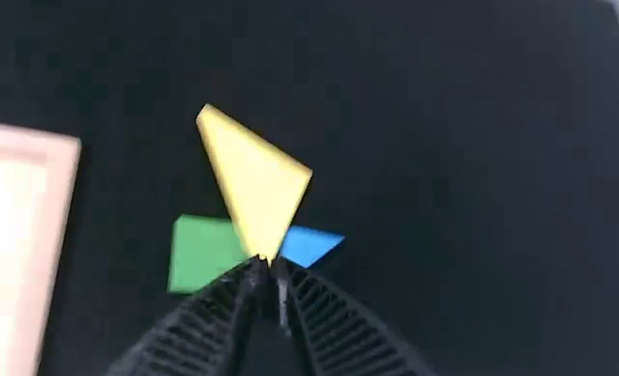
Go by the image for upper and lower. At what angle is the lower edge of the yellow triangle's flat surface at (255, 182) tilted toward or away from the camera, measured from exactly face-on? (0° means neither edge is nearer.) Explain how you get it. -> Normal (right, down, forward): [0.37, -0.34, -0.87]
Result: toward the camera by 21 deg
